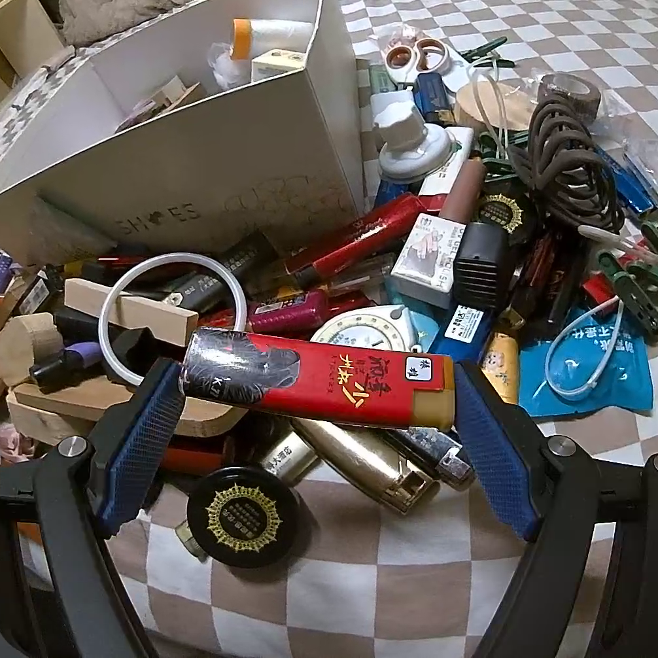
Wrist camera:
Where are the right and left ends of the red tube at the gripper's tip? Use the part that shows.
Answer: column 457, row 400 and column 183, row 355
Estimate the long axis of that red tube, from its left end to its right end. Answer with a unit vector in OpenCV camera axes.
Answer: x=0.99, y=0.16, z=-0.02
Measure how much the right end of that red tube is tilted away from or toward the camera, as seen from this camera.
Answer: toward by 2 degrees
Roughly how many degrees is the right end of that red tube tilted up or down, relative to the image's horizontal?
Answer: down by 9 degrees
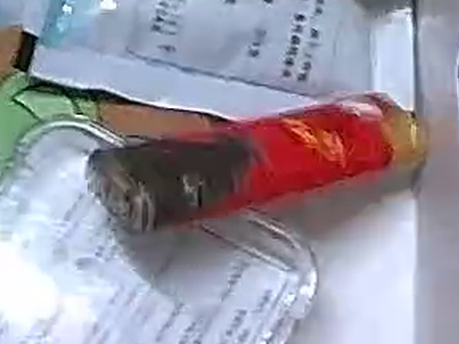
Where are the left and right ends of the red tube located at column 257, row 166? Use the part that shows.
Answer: column 94, row 199 and column 418, row 124
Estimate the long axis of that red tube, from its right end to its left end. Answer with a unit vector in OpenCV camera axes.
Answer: x=-0.80, y=0.17, z=-0.57
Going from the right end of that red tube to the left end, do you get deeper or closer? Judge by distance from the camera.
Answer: closer
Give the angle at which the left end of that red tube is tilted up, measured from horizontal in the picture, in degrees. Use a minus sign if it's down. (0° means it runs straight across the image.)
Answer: -13
